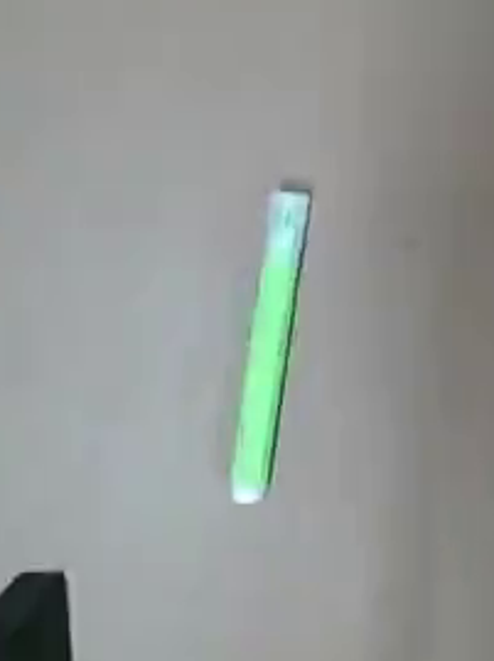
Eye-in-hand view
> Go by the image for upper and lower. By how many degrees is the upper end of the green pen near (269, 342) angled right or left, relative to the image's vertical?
8 deg right
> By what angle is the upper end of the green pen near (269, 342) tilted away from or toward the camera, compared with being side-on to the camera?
12 deg toward the camera
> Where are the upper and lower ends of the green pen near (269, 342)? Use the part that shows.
(292, 186) and (245, 503)
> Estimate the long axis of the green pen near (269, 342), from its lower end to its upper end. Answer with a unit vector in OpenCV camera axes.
(0.13, -0.97, -0.20)
